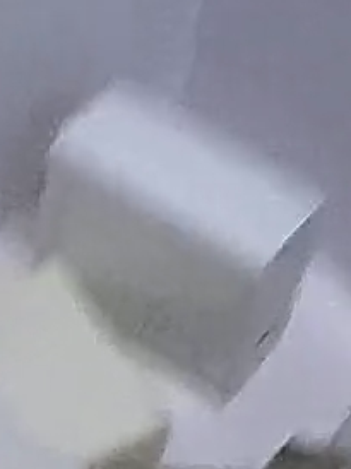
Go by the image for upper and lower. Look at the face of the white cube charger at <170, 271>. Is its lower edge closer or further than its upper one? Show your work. Normal (right, down, forward): x=-0.54, y=0.50, z=-0.68
Result: Further.
